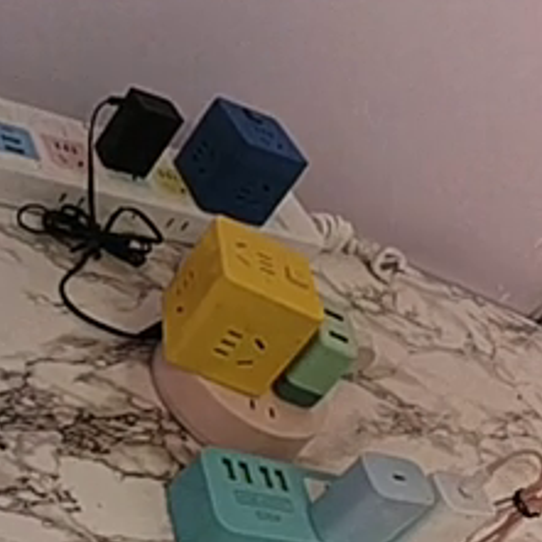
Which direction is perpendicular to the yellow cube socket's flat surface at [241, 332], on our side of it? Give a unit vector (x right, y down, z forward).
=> [0.13, 0.56, -0.82]
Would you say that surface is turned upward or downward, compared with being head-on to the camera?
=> downward
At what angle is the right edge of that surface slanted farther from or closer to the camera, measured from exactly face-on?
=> farther from the camera by 7°
